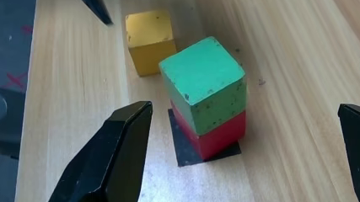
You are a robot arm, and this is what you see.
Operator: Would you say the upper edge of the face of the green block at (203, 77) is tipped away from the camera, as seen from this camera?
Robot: Yes
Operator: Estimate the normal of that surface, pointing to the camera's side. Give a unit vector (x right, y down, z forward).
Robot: (-0.17, -0.59, -0.79)
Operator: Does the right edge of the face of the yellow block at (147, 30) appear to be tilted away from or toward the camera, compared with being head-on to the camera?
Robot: Toward
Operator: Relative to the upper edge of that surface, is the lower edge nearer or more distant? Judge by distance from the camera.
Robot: Nearer
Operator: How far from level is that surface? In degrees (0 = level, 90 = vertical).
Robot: 0°
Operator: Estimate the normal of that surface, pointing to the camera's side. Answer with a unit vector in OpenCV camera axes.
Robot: (-0.16, -0.55, -0.82)
